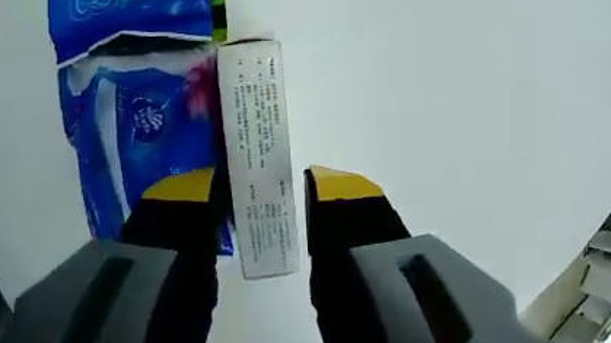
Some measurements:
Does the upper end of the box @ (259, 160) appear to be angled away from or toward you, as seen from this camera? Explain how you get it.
Ends: upper (247, 41); lower (272, 276)
Axis, lower to upper (right, down, forward): (-0.08, -0.93, -0.36)
Result: Toward me.
